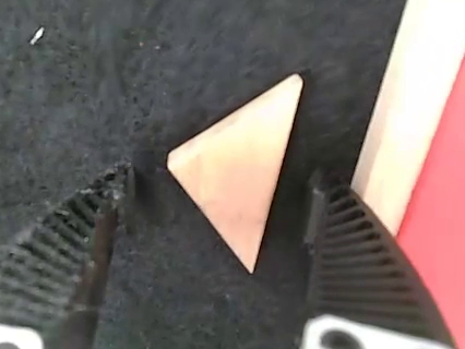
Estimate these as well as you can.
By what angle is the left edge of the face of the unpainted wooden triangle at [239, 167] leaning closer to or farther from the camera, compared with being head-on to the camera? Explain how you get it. Normal (right, down, forward): [0.00, 0.45, -0.89]
Result: 1 deg closer
